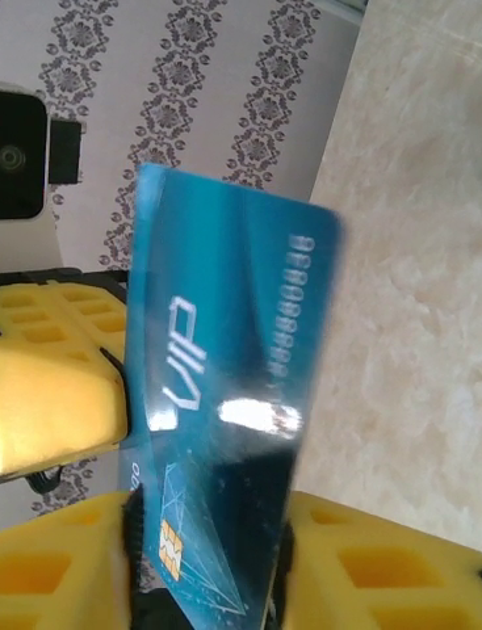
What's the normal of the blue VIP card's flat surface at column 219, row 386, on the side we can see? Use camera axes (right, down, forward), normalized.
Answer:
(-0.76, 0.11, -0.64)
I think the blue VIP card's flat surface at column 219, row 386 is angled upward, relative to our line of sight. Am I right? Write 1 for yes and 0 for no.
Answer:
0
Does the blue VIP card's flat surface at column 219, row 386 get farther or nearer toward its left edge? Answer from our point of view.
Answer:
Farther.
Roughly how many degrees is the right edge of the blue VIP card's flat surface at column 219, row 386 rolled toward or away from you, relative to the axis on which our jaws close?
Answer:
54° toward me.
